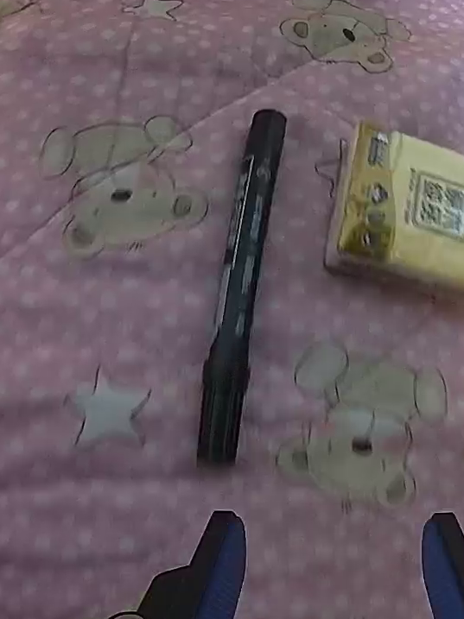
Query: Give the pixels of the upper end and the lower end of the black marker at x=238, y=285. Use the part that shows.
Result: x=269, y=109 and x=216, y=464
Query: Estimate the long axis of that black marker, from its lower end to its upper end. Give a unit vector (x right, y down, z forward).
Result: (0.13, -0.96, 0.25)
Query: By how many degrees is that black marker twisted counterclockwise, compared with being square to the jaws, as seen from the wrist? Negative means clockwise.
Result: -6
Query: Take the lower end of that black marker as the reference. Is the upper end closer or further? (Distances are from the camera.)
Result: further
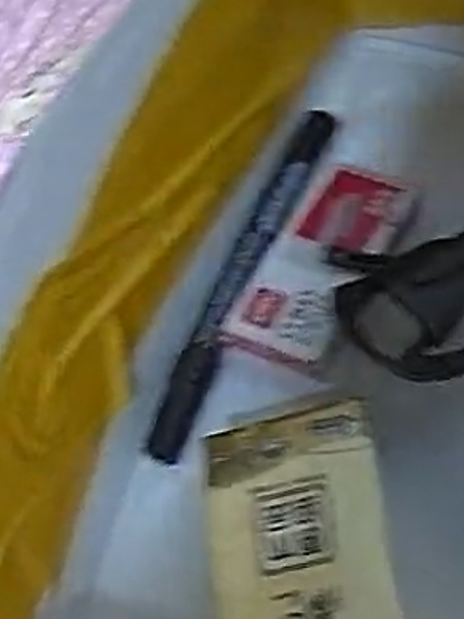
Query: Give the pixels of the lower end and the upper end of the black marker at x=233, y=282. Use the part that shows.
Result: x=156, y=460 and x=327, y=112
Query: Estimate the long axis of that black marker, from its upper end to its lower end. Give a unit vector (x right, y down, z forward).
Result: (-0.41, 0.84, -0.35)
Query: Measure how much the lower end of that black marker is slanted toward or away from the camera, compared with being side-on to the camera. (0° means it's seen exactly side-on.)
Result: 22° toward the camera
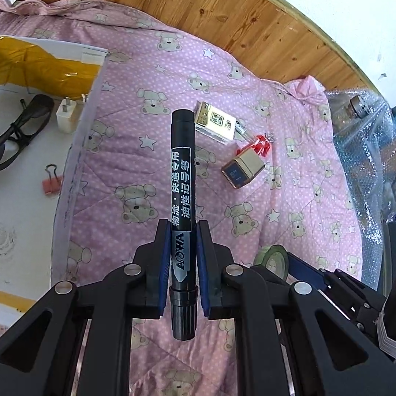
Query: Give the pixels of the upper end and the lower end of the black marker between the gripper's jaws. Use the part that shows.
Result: x=181, y=109 and x=183, y=340
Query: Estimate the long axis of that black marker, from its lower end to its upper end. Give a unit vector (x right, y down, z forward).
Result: (-0.02, -1.00, 0.09)
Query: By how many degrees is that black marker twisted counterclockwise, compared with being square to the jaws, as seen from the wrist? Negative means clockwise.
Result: 1
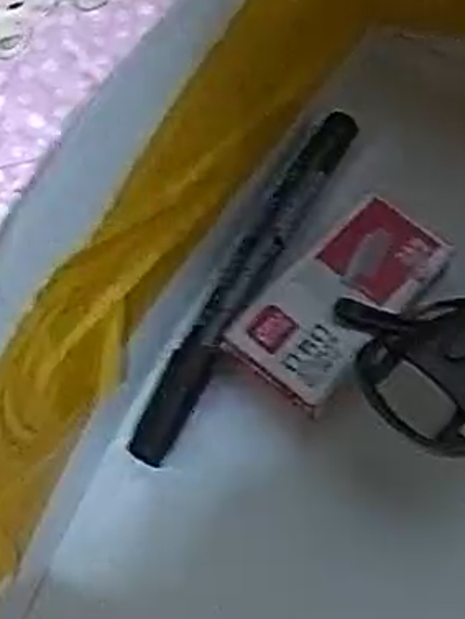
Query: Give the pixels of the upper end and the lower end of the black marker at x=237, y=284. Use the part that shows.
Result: x=347, y=114 and x=140, y=461
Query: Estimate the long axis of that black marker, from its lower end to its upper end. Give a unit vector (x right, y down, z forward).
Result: (0.49, -0.81, 0.34)
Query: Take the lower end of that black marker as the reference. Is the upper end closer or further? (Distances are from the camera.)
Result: further
